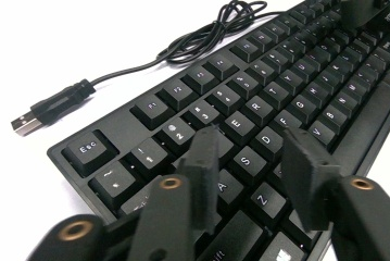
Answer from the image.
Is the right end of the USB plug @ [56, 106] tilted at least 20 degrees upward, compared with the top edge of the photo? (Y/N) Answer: Y
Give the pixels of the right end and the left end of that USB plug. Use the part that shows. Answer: [91, 83] and [15, 132]
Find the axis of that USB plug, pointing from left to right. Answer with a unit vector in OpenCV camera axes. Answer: (0.70, -0.65, 0.30)
